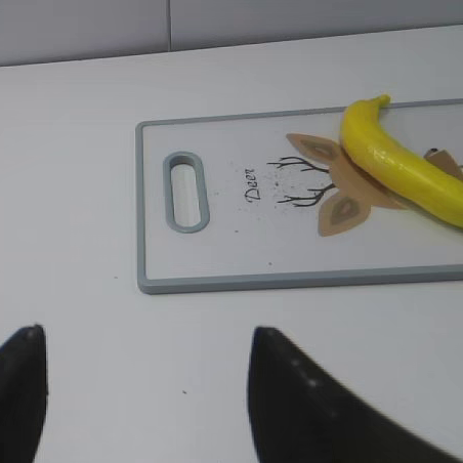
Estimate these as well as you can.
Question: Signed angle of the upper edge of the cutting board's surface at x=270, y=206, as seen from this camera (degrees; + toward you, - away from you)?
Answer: -44

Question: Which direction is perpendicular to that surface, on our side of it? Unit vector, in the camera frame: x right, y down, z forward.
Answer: x=0.06, y=-0.66, z=-0.75

